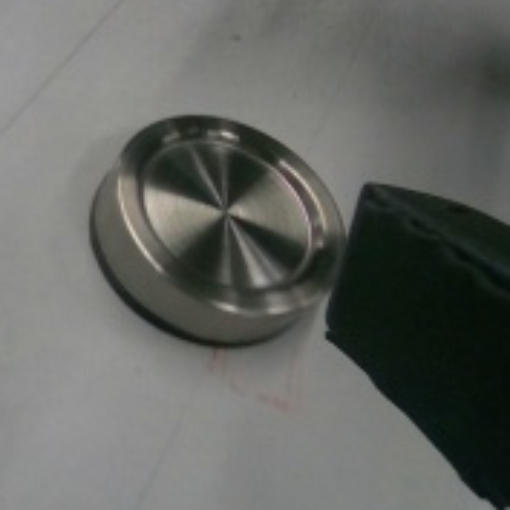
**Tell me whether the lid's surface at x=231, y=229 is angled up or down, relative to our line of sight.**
up

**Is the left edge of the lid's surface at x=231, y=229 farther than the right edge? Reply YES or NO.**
NO

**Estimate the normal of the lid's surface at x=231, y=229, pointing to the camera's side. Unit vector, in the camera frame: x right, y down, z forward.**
[0.51, -0.48, -0.71]

